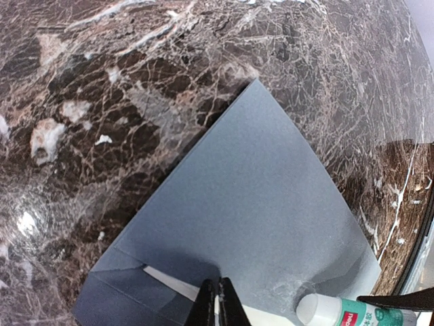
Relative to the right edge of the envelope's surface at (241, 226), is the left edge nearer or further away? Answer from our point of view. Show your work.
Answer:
Normal (right, down, forward): [0.43, -0.01, -0.90]
Result: nearer
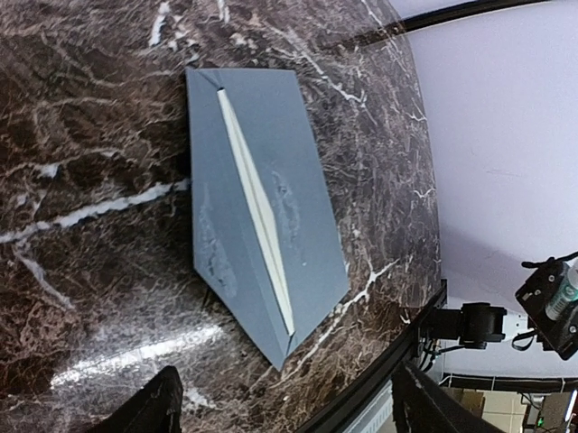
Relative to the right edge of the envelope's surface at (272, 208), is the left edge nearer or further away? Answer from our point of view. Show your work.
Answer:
Normal (right, down, forward): [0.76, -0.06, -0.65]
Result: nearer
